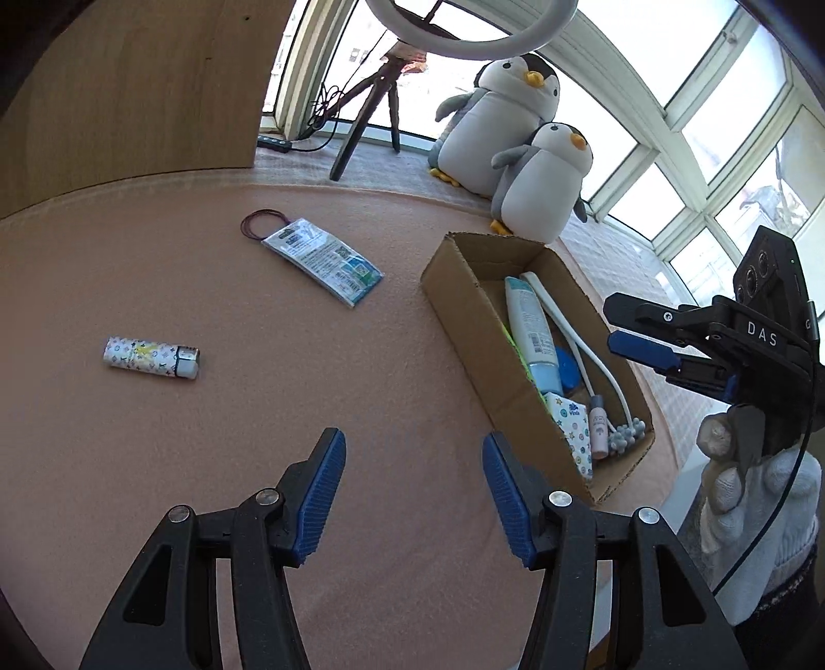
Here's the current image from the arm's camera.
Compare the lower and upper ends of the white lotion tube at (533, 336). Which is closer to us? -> lower
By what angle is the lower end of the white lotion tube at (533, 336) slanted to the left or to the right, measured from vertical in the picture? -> 18 degrees right
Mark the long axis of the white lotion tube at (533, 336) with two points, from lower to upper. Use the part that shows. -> (551, 398) and (511, 275)
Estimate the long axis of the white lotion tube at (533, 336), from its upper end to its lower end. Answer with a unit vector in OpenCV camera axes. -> [0.08, 0.82, -0.56]
